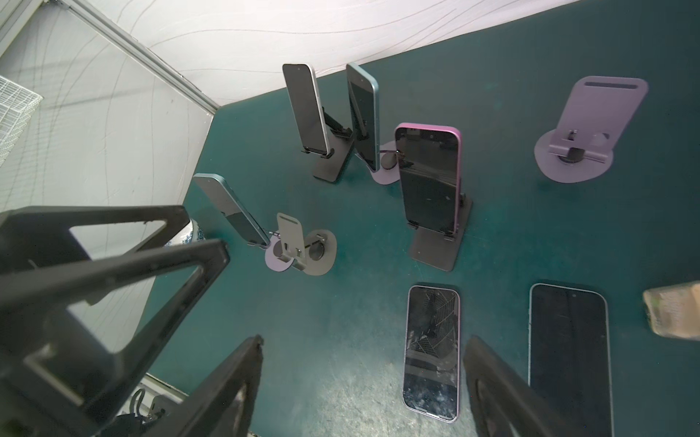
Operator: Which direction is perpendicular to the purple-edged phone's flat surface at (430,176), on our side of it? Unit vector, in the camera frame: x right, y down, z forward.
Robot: x=-0.56, y=0.69, z=-0.46
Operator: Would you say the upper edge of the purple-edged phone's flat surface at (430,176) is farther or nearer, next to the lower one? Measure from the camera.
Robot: nearer
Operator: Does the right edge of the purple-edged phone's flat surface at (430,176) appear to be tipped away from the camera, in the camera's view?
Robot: no
